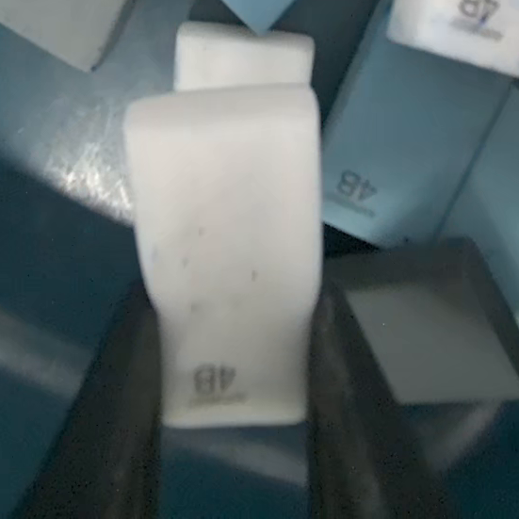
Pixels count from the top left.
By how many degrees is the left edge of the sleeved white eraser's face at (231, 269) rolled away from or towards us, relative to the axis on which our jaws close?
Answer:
0 degrees.
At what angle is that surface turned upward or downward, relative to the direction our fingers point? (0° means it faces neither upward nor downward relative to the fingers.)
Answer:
Up by 17 degrees.
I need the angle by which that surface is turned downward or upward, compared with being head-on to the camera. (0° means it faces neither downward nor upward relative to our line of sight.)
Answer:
Down by 34 degrees.
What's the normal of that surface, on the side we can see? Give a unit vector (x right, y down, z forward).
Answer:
(0.03, 0.55, -0.83)
